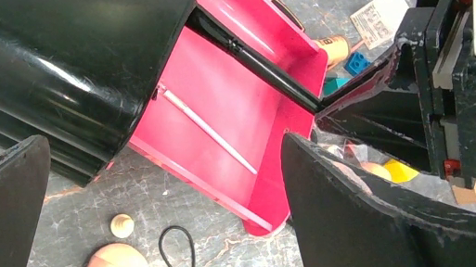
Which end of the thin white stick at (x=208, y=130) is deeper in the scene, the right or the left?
The right end
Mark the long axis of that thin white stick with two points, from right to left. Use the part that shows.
(x=256, y=173) and (x=162, y=88)
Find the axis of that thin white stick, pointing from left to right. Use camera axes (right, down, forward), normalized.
[0.63, 0.59, 0.50]
